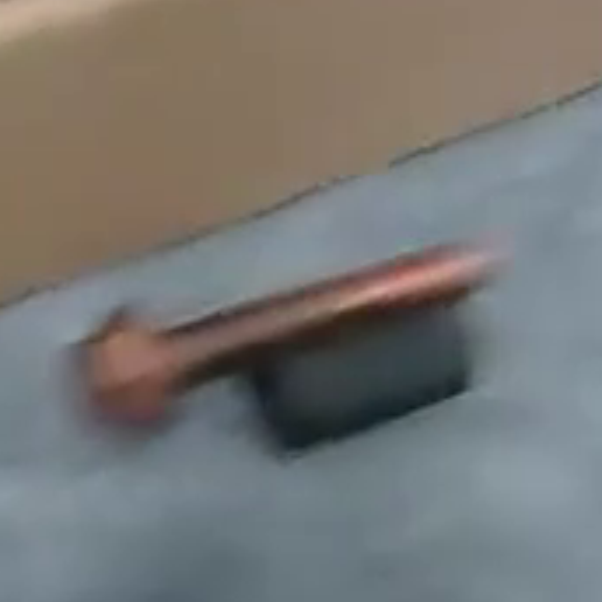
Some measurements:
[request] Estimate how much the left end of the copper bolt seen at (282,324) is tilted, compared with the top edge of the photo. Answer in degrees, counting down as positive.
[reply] 18
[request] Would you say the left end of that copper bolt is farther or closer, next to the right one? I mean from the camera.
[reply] Closer
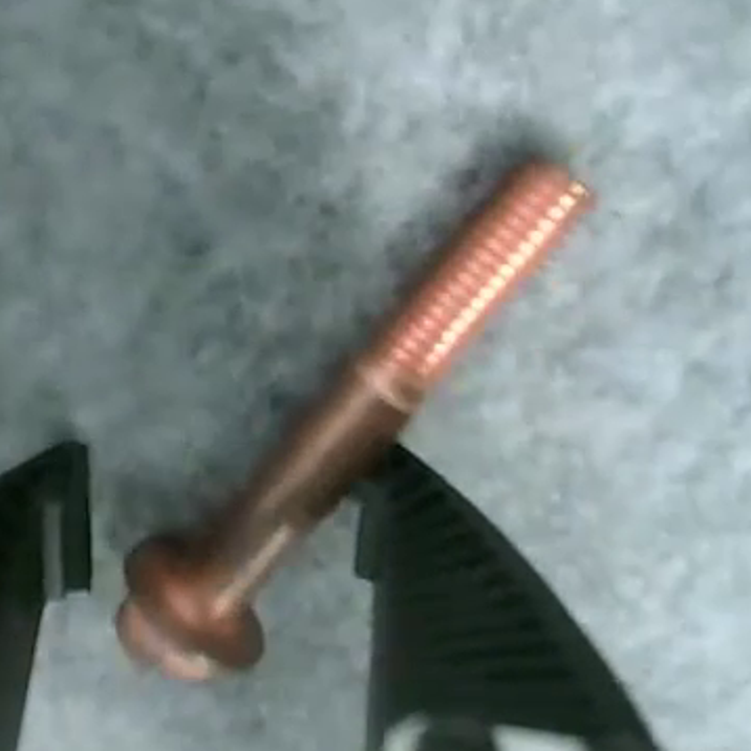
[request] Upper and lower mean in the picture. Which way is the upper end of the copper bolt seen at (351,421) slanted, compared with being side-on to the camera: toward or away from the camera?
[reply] Toward
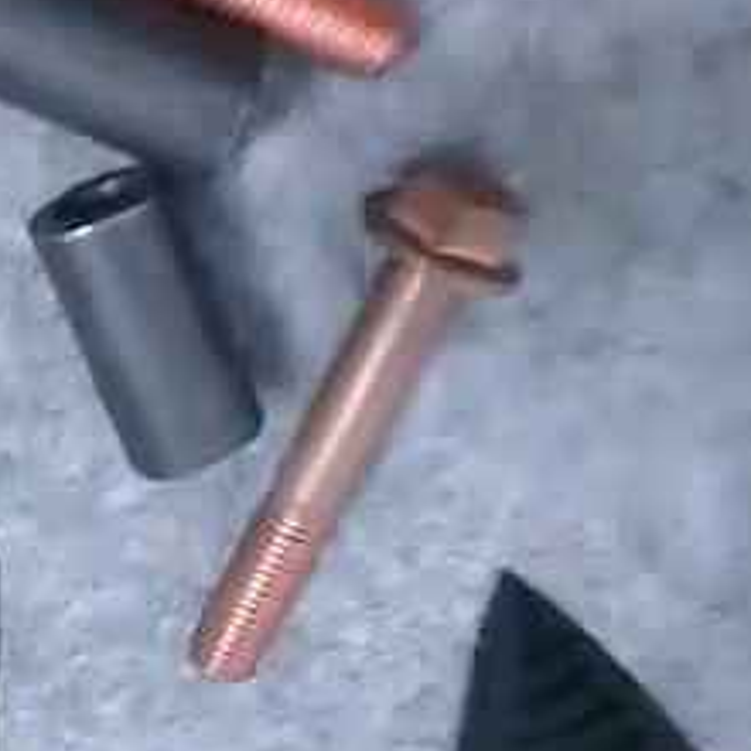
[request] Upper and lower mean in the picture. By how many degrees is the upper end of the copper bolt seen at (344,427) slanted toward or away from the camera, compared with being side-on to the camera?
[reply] Toward by 26 deg
